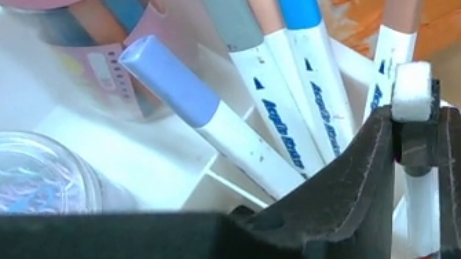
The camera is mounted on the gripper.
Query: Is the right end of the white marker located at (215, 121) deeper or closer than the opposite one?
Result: deeper
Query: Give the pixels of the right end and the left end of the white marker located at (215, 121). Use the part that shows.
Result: (293, 191) and (131, 44)
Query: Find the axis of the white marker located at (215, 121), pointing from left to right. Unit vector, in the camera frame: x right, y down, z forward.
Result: (0.65, 0.63, 0.42)
